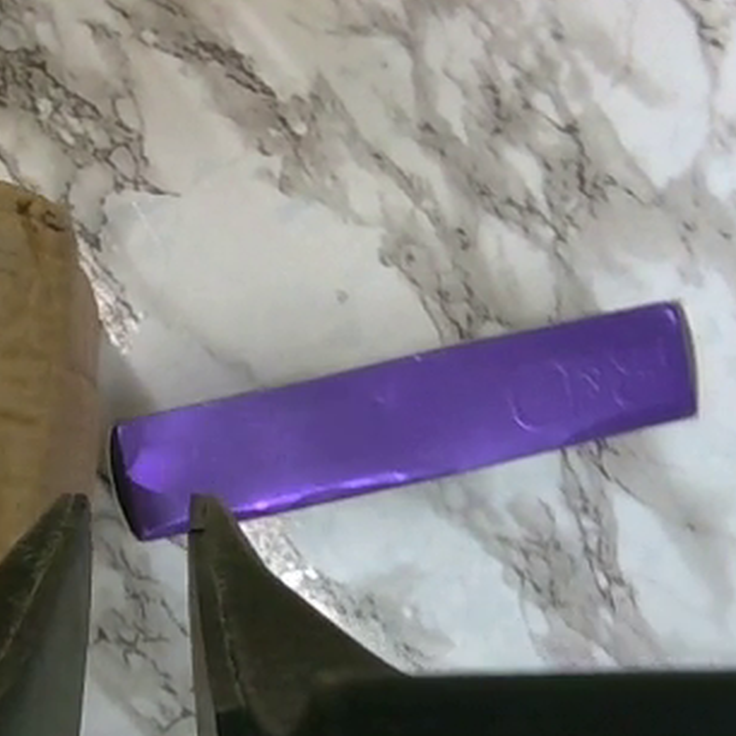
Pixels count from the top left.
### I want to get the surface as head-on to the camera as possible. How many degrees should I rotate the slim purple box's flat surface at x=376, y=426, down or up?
Turn it down by 1 degree

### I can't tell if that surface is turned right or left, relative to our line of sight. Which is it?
Right

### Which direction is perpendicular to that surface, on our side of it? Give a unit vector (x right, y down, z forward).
[0.22, -0.08, -0.97]

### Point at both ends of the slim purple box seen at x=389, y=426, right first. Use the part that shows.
x=695, y=356 and x=116, y=488

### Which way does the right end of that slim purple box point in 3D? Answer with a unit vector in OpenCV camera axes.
[0.95, -0.21, 0.24]

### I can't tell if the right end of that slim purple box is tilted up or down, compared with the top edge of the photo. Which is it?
Up

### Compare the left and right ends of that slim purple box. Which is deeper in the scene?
The right end

